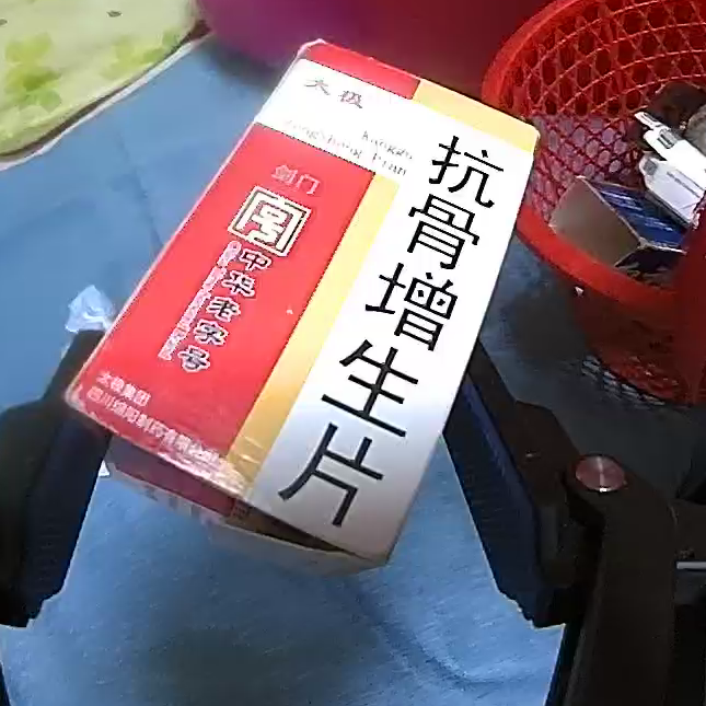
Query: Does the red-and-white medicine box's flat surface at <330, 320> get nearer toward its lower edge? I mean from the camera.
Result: Yes
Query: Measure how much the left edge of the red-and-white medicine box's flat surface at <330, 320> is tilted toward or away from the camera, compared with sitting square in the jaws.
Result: 4 deg toward
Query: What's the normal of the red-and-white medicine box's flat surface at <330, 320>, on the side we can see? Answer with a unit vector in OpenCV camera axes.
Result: (0.19, -0.34, -0.92)
